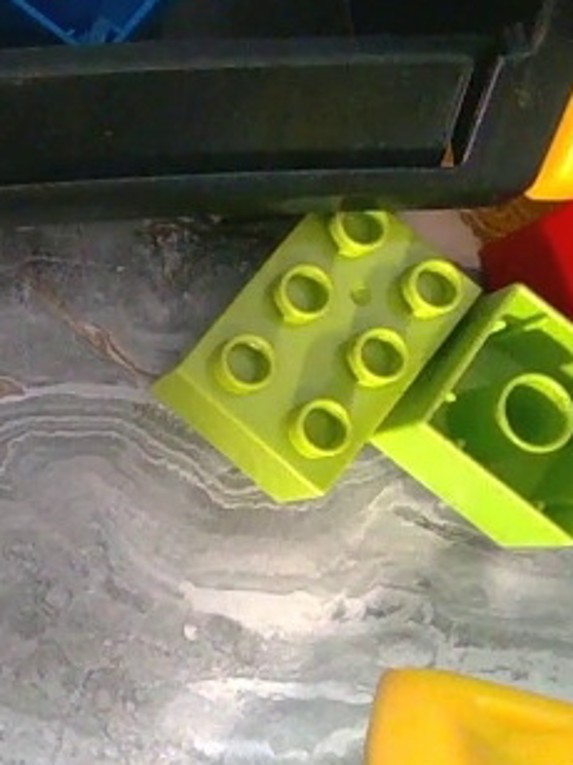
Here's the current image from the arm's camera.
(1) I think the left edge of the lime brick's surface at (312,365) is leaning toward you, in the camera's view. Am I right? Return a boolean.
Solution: true
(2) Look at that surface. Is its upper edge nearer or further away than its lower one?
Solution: further away
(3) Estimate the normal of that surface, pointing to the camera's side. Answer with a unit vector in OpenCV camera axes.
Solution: x=0.35, y=-0.18, z=-0.92
